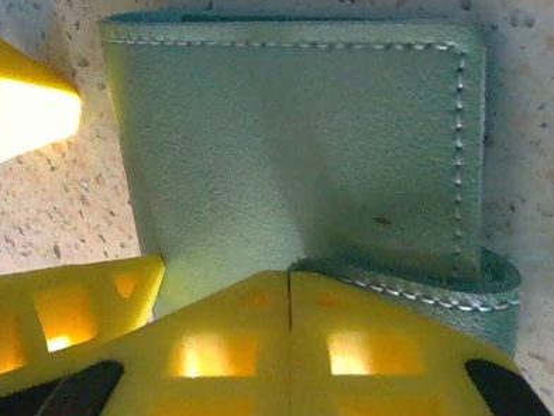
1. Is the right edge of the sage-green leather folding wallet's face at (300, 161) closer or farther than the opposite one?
closer
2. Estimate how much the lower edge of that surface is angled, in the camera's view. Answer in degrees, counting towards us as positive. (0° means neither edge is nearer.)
-25
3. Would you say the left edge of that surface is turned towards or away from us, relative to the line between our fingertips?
away from us
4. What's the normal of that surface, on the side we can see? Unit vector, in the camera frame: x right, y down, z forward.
[-0.47, 0.44, -0.76]
